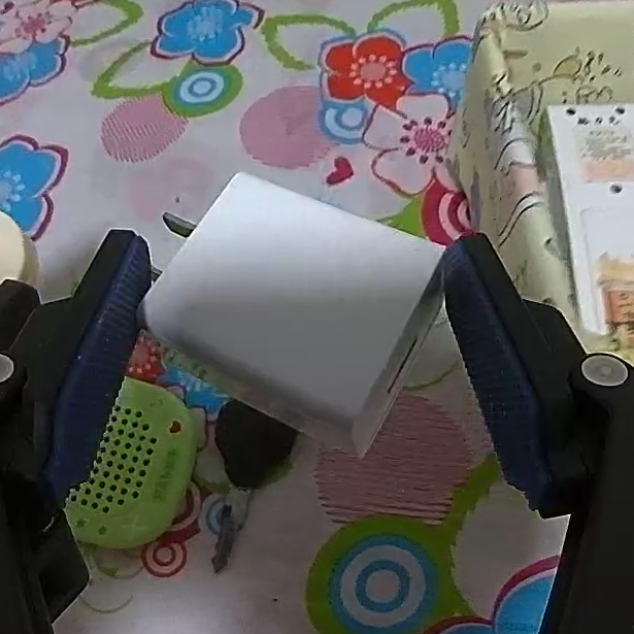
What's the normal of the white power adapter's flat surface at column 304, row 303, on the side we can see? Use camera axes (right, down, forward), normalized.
(-0.12, -0.34, -0.93)
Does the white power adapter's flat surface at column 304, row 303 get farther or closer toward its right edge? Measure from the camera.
closer
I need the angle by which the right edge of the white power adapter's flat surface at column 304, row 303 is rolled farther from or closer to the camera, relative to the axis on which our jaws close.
8 degrees closer
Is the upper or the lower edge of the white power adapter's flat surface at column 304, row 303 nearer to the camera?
lower
